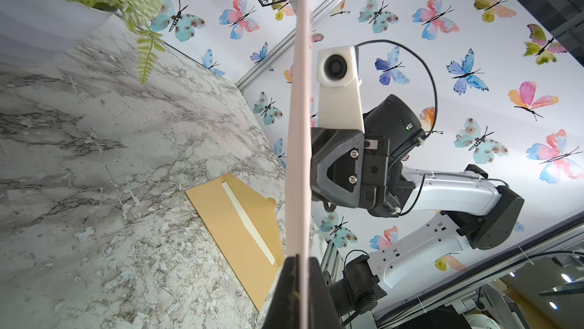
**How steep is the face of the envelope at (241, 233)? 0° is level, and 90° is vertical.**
0 degrees

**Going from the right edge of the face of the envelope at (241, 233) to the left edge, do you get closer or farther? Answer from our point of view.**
closer

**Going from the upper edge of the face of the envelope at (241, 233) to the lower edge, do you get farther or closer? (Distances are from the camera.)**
closer

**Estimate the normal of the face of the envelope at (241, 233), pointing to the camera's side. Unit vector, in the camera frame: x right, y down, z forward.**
x=0.80, y=-0.53, z=-0.29

